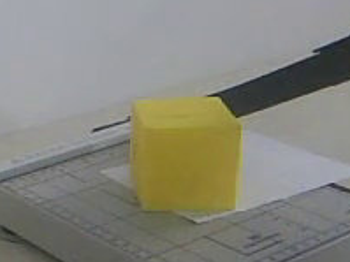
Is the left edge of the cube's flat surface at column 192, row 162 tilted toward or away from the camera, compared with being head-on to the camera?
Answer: Toward the camera.
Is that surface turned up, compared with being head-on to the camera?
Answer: No.
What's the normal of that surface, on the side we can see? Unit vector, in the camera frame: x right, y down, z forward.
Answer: (0.15, 0.35, -0.92)
